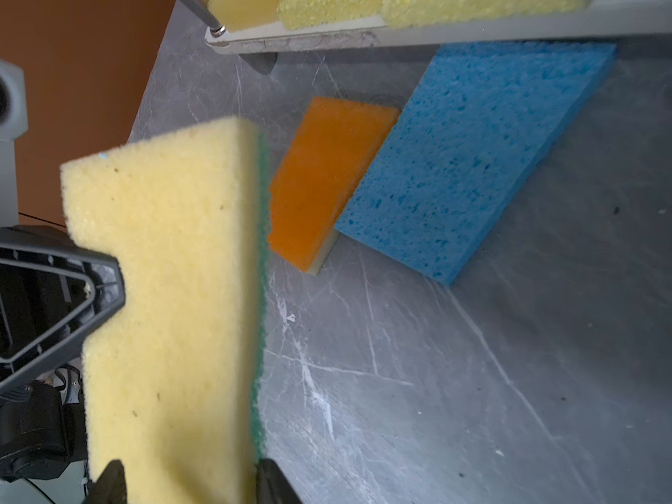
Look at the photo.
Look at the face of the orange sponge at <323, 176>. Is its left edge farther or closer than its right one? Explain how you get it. Normal (right, down, forward): (-0.40, -0.23, -0.89)
Result: farther
